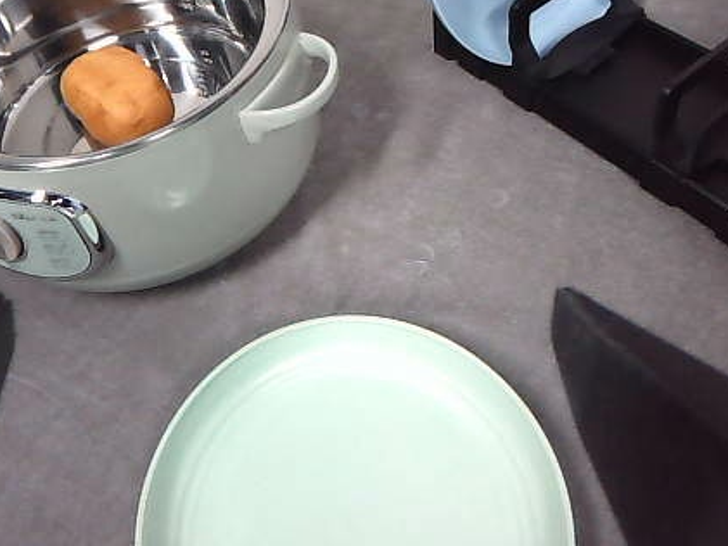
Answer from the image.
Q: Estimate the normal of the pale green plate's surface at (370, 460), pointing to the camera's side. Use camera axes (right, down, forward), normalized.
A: [-0.07, -0.53, -0.84]
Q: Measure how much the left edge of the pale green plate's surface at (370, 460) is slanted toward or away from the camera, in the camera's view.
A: away by 4 deg
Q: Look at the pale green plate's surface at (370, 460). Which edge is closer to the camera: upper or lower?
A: lower
